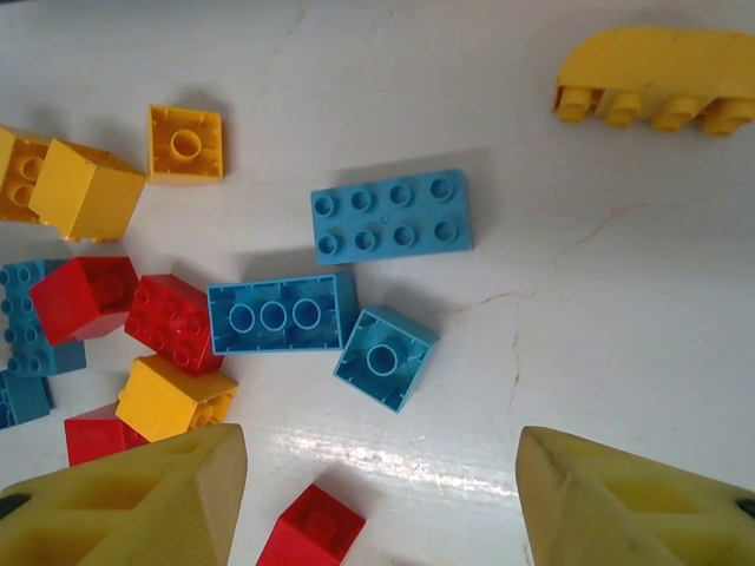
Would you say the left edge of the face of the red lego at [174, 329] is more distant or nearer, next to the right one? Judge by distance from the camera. more distant
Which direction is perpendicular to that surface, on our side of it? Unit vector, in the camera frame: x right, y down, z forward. x=-0.29, y=0.03, z=-0.96
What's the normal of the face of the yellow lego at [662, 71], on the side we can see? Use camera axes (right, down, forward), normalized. x=-0.32, y=0.08, z=-0.94
